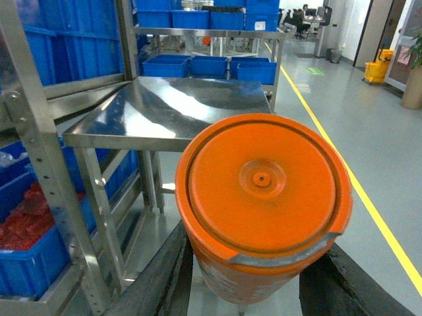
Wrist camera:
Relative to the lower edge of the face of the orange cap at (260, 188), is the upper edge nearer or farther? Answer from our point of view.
farther

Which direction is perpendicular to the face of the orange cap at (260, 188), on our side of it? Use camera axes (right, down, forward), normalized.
x=-0.04, y=-0.37, z=-0.93

